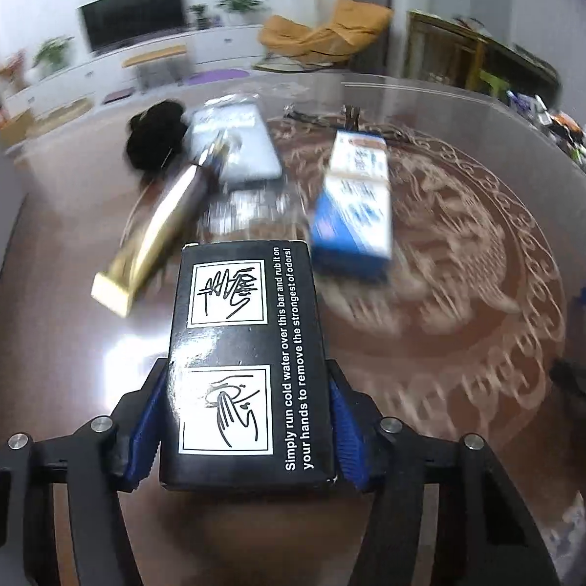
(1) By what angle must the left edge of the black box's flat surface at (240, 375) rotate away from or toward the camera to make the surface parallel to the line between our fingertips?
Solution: turn it 6 degrees toward the camera
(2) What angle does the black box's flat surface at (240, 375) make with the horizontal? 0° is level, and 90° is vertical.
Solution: 2 degrees
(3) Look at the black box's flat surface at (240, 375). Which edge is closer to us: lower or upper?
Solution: lower
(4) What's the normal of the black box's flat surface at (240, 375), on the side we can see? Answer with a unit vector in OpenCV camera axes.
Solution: [0.03, -0.58, -0.82]
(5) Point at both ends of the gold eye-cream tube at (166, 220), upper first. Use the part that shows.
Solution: (232, 137) and (107, 308)
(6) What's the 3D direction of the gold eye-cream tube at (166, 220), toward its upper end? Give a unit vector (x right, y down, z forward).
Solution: [0.50, -0.84, 0.22]
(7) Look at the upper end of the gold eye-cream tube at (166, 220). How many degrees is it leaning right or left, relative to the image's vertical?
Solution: 36 degrees right
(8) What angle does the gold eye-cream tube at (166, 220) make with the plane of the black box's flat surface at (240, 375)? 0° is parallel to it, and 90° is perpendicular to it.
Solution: 19 degrees
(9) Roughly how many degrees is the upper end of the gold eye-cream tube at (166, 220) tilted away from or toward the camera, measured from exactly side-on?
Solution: 13 degrees away
